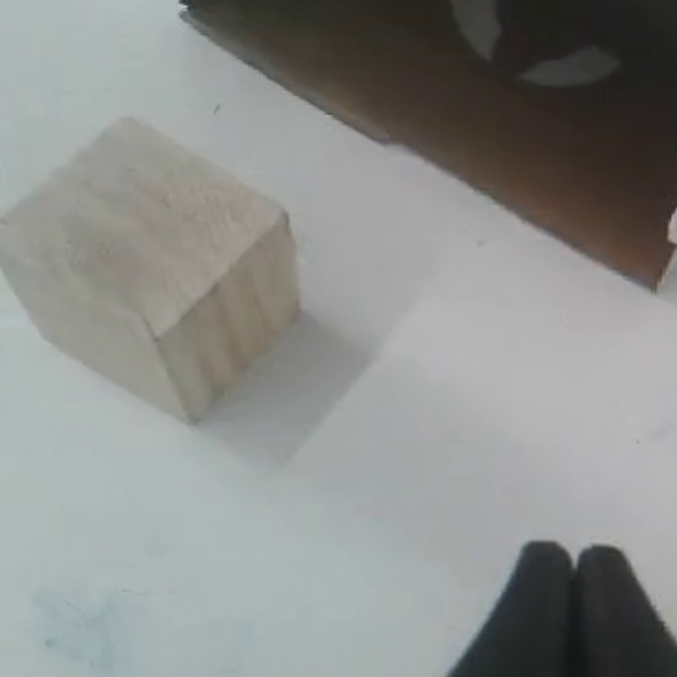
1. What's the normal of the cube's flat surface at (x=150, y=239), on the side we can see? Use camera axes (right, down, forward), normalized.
(-0.01, -0.55, -0.84)
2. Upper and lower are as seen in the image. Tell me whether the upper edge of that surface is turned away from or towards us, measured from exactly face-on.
away
